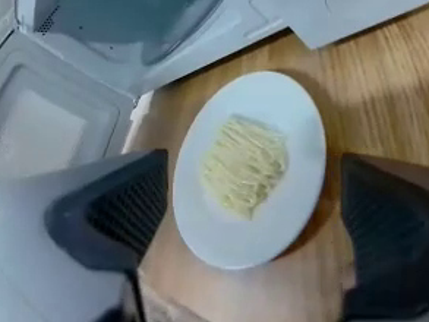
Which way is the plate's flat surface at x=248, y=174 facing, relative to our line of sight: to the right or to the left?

Left.

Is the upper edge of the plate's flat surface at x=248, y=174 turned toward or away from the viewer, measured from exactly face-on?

Away.

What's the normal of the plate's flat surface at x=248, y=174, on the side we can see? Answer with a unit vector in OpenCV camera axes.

(-0.74, -0.21, -0.64)

